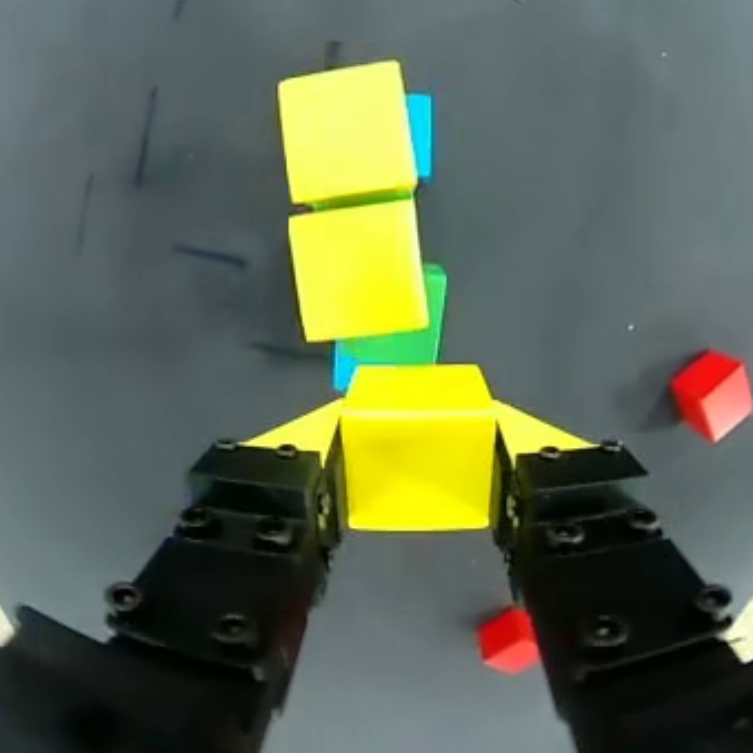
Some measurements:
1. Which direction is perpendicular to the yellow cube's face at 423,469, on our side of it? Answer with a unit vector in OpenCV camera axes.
(-0.11, 0.30, -0.95)
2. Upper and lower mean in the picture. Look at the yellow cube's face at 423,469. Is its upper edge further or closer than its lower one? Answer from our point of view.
Closer.
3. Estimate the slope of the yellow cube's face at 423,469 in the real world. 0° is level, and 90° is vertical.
4°.
